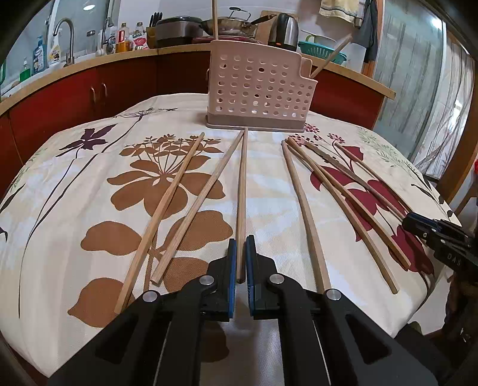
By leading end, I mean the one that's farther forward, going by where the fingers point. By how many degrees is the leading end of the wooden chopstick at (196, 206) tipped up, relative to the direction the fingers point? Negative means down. 26
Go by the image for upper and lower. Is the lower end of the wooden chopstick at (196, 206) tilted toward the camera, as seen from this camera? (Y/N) Y
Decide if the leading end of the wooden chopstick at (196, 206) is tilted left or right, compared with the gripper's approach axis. right
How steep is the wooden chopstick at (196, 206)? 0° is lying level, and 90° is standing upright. 1 degree
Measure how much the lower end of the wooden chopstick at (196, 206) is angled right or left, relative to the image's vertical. 31 degrees left
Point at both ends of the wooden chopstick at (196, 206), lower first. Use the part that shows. (153, 283) and (243, 131)
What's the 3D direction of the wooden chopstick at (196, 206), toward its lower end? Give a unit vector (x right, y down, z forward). (-0.25, 0.62, -0.75)
